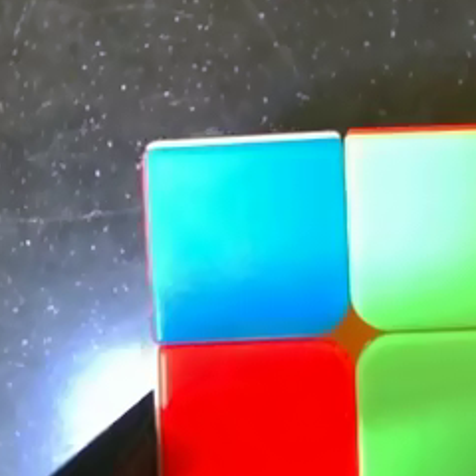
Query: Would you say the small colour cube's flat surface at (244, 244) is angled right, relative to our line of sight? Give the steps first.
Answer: Normal (right, down, forward): [-0.22, 0.01, -0.98]
Result: no
